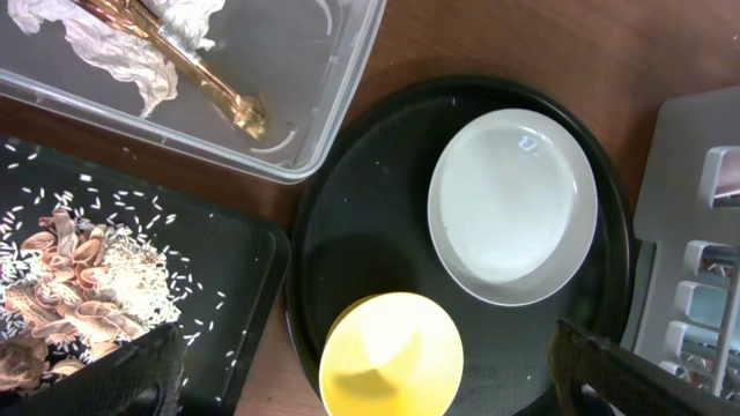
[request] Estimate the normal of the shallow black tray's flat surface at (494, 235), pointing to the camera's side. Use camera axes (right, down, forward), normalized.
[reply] (0.24, 0.02, -0.97)
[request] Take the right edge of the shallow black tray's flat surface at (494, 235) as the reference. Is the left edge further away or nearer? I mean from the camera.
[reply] nearer
